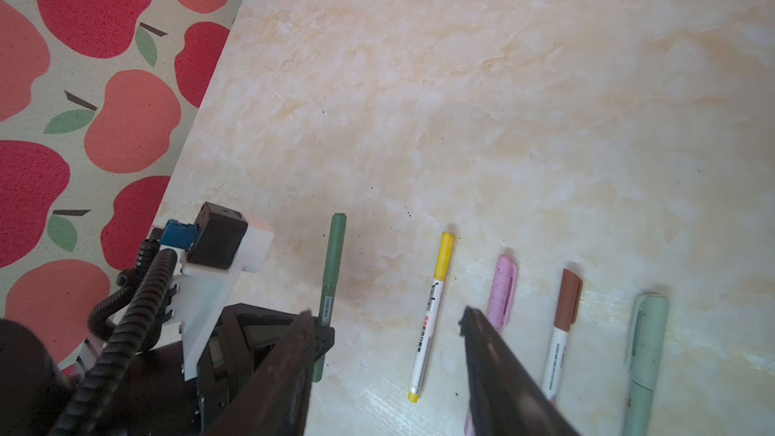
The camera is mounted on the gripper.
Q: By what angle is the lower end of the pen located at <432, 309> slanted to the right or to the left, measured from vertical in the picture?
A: left by 13°
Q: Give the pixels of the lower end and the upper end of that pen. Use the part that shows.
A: <411, 401> and <449, 233>
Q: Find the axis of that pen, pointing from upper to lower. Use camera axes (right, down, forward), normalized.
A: (-0.28, 0.96, 0.02)
